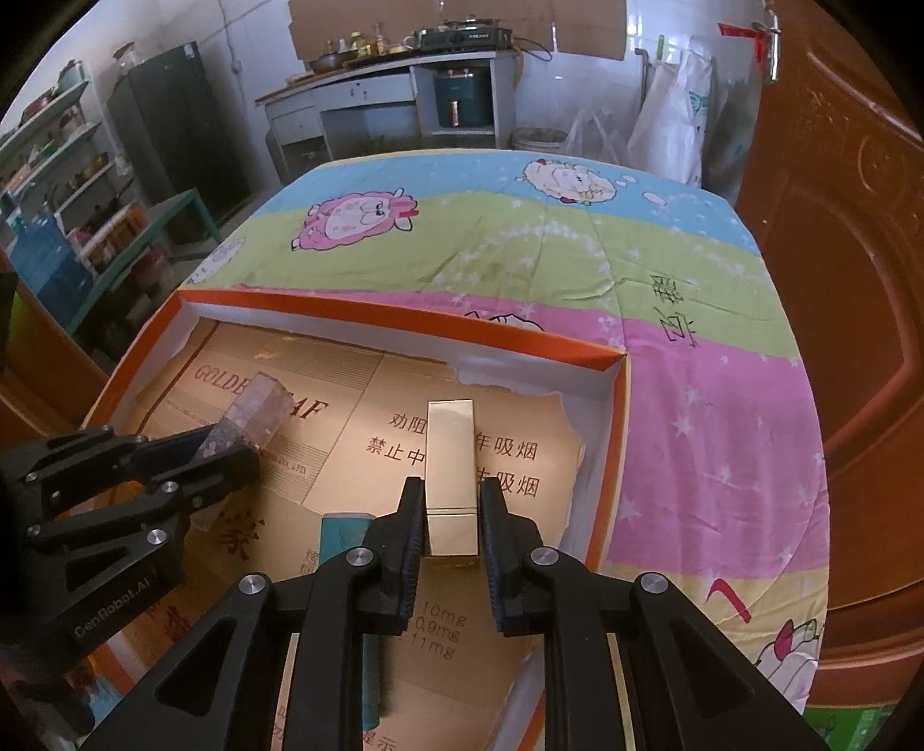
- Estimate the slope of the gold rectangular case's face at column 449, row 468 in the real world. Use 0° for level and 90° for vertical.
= 9°
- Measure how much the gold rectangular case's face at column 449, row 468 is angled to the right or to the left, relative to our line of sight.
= 4° left
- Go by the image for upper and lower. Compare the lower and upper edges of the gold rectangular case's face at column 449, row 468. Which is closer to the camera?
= lower
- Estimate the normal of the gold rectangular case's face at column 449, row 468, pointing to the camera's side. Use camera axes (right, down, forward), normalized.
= (-0.03, -0.70, -0.71)
